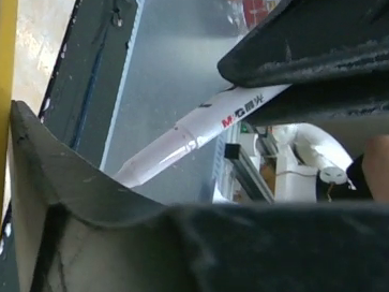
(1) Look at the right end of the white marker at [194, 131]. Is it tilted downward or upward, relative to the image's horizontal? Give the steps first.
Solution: Ends: right [279, 75]; left [116, 182]
Result: up
